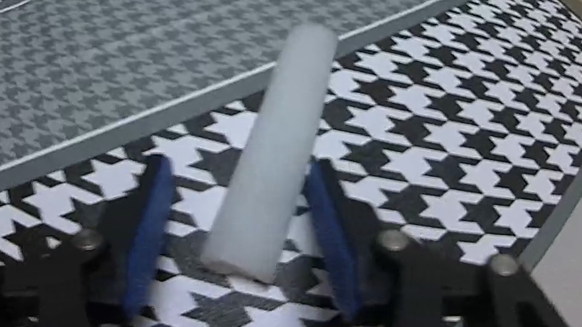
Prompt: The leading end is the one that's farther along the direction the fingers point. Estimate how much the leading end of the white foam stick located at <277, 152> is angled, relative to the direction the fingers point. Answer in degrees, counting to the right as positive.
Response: 22

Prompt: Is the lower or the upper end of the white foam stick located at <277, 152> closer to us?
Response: Lower

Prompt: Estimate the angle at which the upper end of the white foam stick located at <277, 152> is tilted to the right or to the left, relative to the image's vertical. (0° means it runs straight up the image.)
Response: 18° right

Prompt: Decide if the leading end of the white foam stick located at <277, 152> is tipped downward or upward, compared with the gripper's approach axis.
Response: Up

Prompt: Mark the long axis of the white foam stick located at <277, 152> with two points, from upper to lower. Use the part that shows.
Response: <317, 24> and <233, 277>

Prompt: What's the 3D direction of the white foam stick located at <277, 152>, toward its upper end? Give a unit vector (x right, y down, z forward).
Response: (0.25, -0.84, 0.49)

